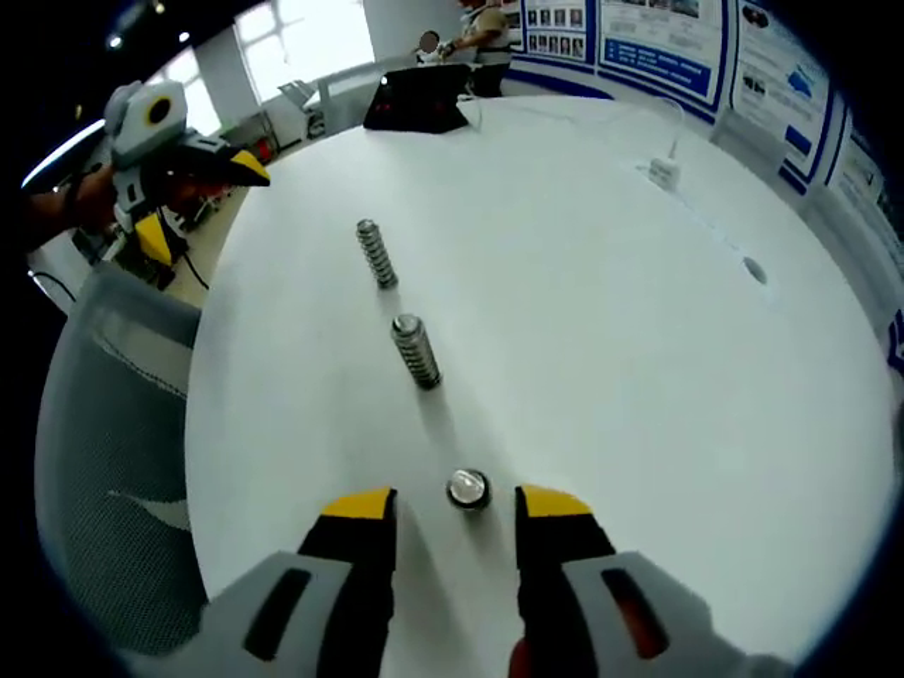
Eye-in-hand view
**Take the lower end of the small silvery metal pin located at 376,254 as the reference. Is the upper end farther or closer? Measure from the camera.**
closer

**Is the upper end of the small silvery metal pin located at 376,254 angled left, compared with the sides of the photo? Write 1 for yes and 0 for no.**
1

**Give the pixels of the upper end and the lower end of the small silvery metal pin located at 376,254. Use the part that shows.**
362,219 and 390,288

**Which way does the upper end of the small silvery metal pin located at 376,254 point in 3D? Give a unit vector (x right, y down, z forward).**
[-0.13, -0.53, -0.84]

